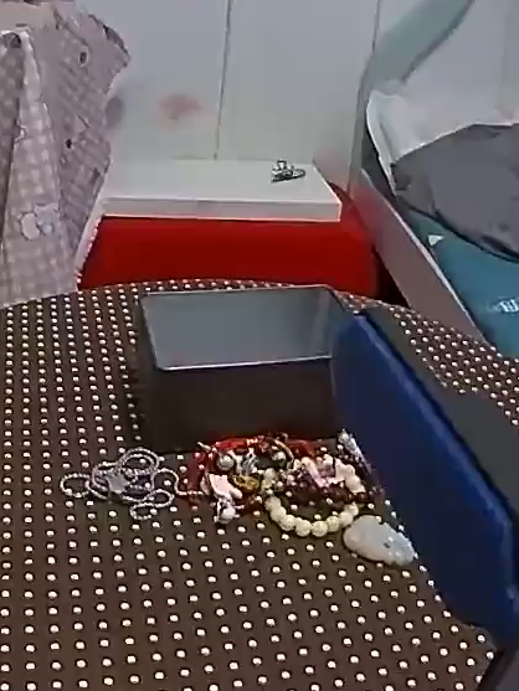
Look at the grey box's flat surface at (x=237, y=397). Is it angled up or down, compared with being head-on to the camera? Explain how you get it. Normal (right, down, forward): (0.27, 0.50, -0.82)
Result: Down.
